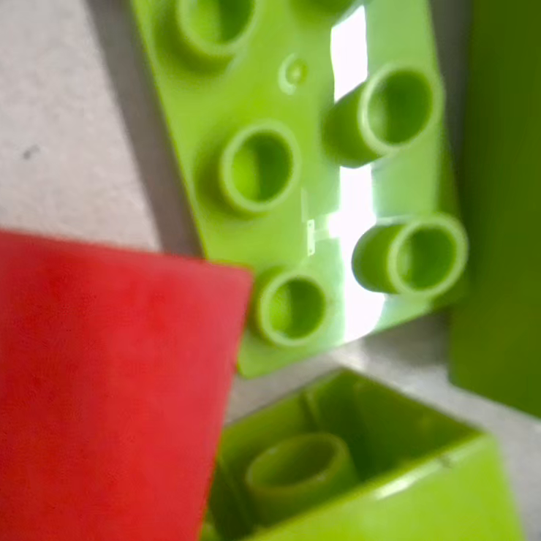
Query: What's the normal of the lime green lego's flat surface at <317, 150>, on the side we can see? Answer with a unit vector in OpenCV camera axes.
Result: [0.29, 0.01, -0.96]
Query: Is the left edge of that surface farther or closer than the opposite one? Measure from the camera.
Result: Closer
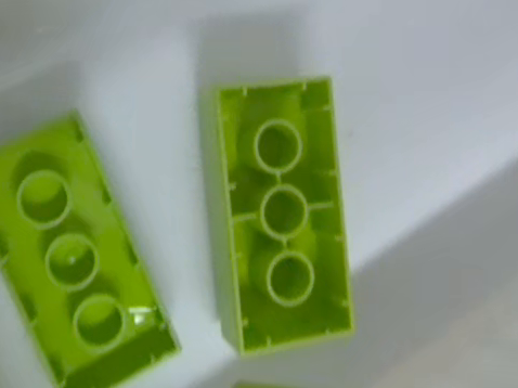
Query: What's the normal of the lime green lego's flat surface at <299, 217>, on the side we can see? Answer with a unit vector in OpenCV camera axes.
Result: [0.23, 0.07, -0.97]
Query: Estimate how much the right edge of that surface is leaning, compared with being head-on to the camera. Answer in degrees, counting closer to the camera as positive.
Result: -17
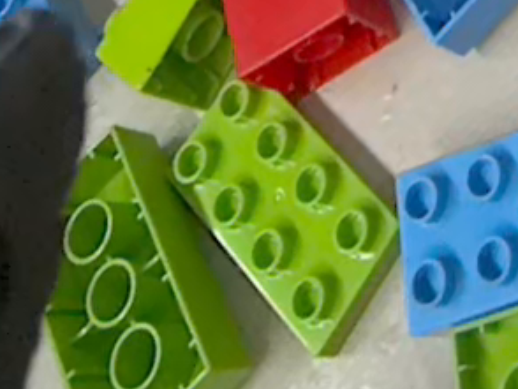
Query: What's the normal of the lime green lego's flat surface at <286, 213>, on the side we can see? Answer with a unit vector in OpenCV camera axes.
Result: [-0.48, -0.13, -0.87]
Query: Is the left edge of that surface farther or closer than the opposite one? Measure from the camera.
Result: Farther
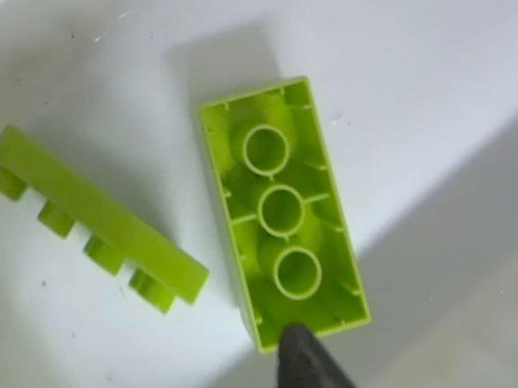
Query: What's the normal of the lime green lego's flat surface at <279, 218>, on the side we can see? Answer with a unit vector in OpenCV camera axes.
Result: [0.18, 0.16, -0.97]
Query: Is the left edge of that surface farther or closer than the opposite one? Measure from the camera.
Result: Closer
